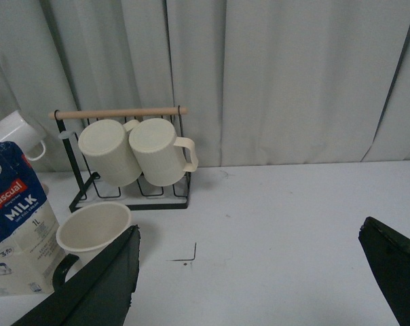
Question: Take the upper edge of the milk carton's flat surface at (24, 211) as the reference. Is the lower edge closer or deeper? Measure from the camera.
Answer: deeper

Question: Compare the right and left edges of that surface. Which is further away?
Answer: right

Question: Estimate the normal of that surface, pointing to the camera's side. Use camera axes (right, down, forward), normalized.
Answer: [0.95, 0.12, -0.28]

